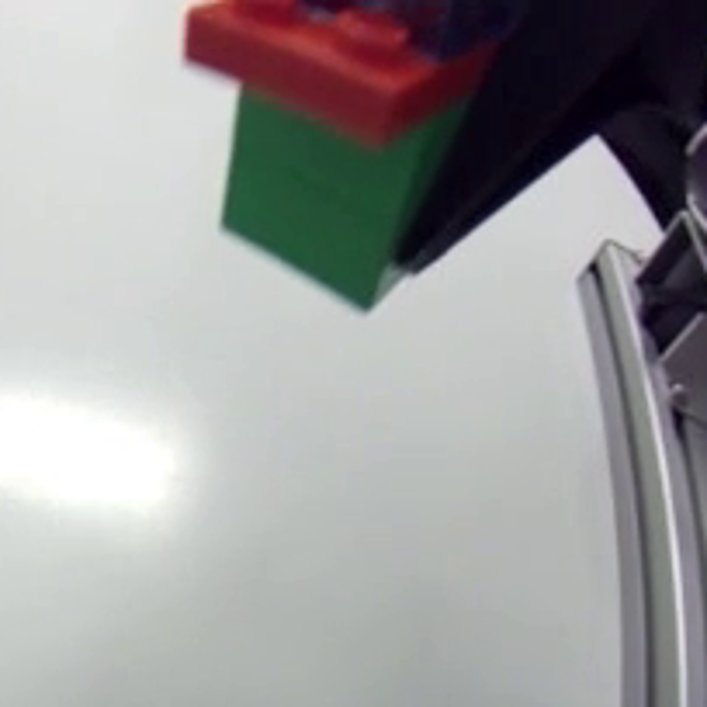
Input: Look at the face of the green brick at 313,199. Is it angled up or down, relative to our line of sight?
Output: Down
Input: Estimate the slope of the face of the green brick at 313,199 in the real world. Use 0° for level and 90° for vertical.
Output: 81°
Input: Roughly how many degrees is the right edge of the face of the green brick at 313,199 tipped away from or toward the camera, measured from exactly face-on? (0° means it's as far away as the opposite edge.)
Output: Toward by 25°
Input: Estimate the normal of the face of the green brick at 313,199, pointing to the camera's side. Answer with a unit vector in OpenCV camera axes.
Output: [-0.38, 0.44, -0.82]
